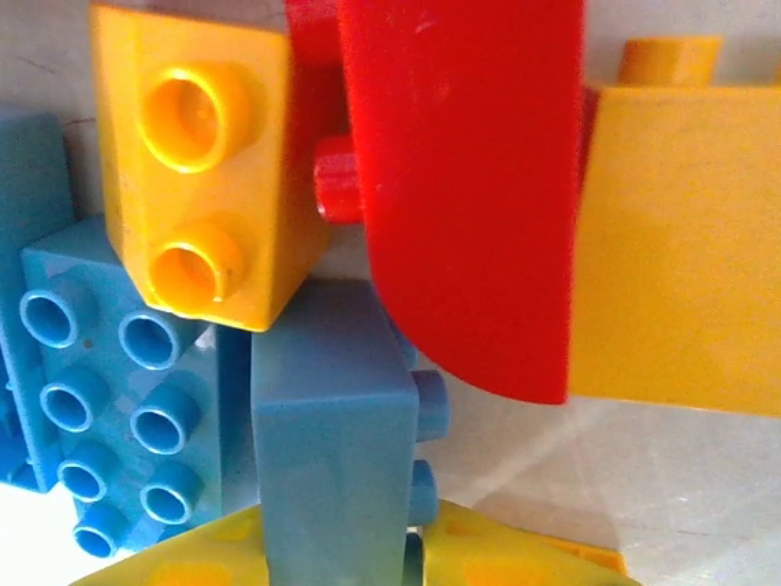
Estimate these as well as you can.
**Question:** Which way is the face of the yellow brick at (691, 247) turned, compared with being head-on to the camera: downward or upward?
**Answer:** Downward.

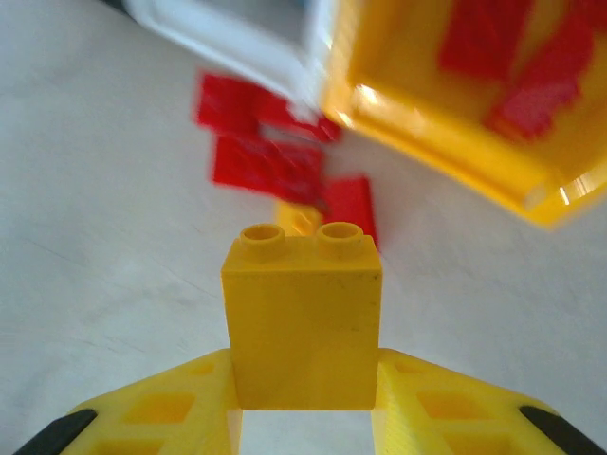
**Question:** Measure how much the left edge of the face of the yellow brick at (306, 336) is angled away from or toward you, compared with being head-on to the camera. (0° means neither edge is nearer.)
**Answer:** 3 degrees away from me.

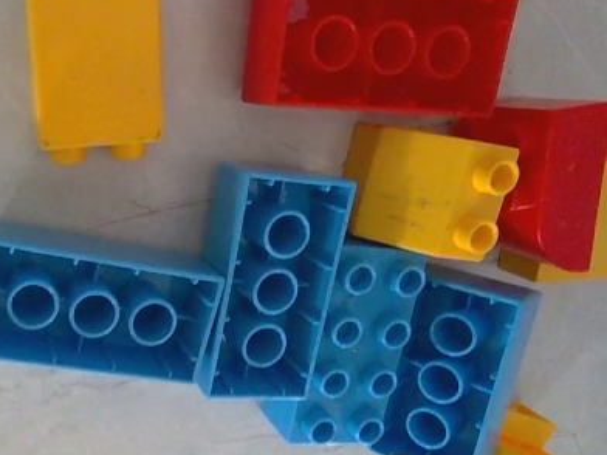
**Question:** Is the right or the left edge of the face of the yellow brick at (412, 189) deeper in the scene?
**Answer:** The left edge.

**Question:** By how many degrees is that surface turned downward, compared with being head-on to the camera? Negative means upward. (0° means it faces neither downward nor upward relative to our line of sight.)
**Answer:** 1

